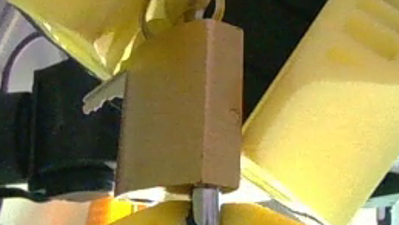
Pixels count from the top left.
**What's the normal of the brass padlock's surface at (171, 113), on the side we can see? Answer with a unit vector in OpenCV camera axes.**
(-0.70, -0.26, -0.67)

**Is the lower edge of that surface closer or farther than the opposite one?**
Closer.

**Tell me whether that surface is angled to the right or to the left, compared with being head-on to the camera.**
To the left.

